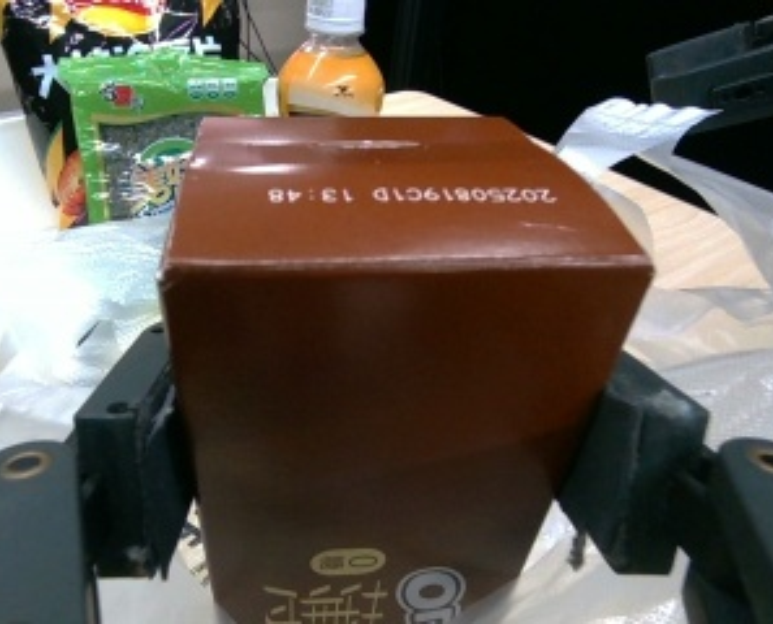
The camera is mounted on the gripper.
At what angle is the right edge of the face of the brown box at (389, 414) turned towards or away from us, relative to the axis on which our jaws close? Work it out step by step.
Normal (right, down, forward): (0.15, 0.56, -0.82)
Line between the fingertips: (0.99, 0.00, 0.12)
Result: 3 degrees away

